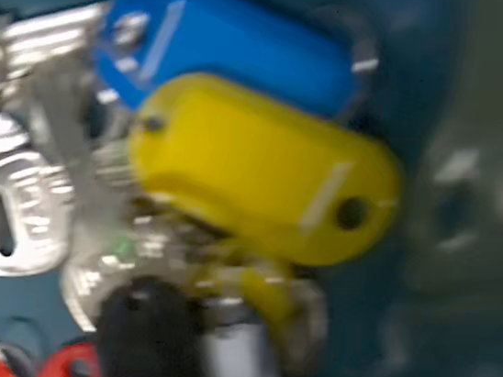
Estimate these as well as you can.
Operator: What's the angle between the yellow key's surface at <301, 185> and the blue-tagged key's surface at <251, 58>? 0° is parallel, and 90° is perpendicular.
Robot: 5°
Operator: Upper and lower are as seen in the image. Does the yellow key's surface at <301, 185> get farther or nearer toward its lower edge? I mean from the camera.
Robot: farther
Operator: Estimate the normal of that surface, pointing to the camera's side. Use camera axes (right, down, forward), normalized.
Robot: x=0.01, y=0.18, z=-0.98
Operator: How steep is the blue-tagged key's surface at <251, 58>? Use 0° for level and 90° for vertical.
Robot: 12°
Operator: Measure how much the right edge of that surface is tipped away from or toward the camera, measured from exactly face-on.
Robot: 4° away
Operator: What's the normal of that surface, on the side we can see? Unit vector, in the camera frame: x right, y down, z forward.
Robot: x=0.08, y=0.21, z=-0.97
